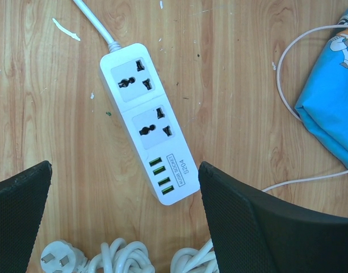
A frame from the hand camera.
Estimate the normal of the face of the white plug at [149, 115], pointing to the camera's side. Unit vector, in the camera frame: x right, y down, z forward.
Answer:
(0.32, 0.05, -0.94)
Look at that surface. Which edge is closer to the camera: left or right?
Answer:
left
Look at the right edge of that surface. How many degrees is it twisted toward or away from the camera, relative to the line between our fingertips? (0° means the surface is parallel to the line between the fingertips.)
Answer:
10° away
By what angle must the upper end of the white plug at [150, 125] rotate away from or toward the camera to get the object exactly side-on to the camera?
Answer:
turn it 6° away from the camera
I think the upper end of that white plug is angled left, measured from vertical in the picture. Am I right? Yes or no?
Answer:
yes
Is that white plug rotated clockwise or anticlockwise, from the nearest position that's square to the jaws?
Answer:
anticlockwise
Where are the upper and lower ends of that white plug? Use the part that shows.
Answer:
[119, 49] and [182, 200]
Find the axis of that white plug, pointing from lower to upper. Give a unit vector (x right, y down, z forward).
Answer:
(-0.37, -0.91, -0.17)
